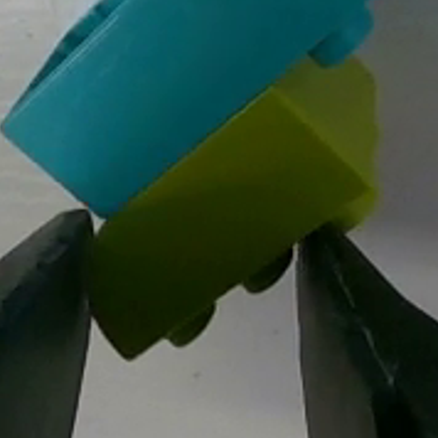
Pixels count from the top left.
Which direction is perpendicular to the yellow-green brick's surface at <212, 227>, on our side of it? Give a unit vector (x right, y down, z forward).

[-0.08, 0.58, -0.81]

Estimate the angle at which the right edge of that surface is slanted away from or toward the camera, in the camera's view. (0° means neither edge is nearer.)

6 deg toward

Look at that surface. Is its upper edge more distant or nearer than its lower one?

Nearer

